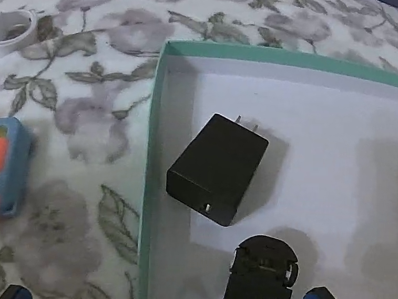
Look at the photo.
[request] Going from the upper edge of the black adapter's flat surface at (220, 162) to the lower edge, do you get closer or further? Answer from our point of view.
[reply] Closer
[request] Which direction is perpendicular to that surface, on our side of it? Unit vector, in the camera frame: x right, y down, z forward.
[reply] [0.11, -0.56, -0.82]
